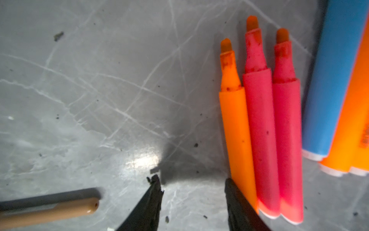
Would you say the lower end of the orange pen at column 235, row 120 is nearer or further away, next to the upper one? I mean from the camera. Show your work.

Ends: lower column 248, row 212; upper column 223, row 39
Axis, upper to lower (right, down, forward): (0.22, 0.95, 0.22)
Result: Further away

